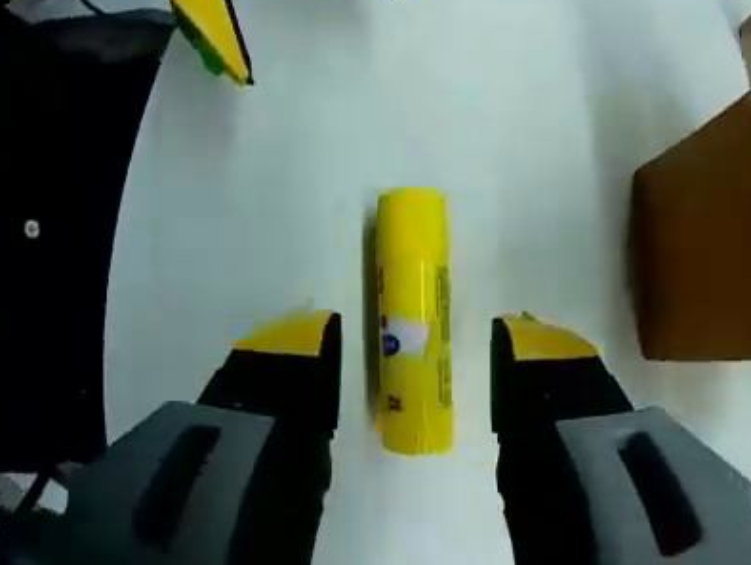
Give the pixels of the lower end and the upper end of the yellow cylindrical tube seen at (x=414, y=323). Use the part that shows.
(x=416, y=453) and (x=411, y=189)
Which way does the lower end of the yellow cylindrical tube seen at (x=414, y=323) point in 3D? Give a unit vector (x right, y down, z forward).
x=0.00, y=1.00, z=-0.03
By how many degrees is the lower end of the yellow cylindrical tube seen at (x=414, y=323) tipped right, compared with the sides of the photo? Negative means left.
1
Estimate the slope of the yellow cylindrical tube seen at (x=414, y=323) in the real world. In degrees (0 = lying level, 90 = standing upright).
2 degrees
